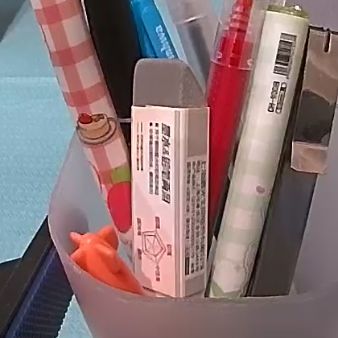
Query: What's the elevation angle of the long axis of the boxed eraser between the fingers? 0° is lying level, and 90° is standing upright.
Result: 60°
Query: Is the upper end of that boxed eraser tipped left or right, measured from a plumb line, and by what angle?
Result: Right by 6°
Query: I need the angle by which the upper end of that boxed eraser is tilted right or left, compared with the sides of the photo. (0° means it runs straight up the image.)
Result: 0°
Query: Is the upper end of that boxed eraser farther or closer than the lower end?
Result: Closer
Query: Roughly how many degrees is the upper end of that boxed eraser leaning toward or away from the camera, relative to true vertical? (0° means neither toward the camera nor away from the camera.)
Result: Away by 29°
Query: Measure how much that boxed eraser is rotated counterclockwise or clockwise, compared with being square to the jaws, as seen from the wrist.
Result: 0°
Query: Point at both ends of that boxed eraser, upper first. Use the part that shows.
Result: (170, 59) and (171, 298)
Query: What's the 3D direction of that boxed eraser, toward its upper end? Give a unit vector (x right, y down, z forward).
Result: [0.00, -0.98, -0.21]
